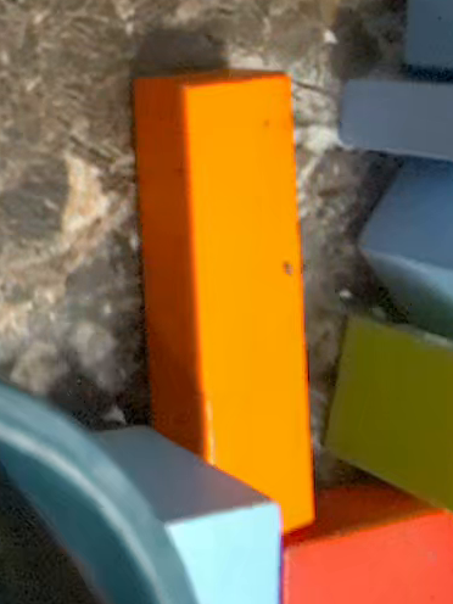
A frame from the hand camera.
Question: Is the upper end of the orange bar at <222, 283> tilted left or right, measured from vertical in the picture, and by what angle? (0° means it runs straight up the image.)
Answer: 6° left

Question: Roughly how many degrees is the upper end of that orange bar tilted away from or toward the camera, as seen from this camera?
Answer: 18° toward

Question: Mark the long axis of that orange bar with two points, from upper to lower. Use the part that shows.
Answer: <202, 72> and <245, 522>

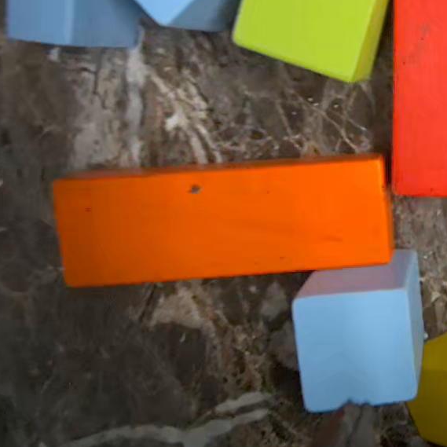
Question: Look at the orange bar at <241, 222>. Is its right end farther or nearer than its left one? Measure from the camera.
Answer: nearer

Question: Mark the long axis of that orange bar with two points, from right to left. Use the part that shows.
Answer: <392, 214> and <48, 231>

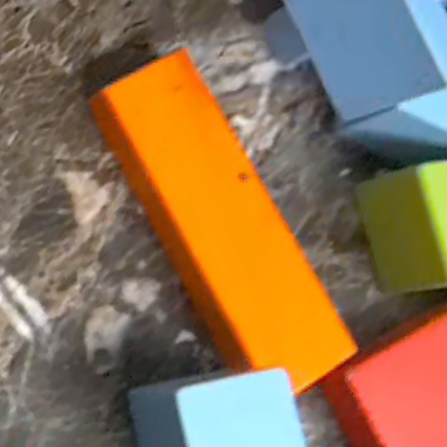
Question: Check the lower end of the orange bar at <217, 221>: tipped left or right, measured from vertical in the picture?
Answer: right

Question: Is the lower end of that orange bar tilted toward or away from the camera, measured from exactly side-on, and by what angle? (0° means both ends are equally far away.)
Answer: 3° away

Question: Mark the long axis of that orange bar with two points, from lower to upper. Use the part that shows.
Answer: <308, 388> and <135, 70>

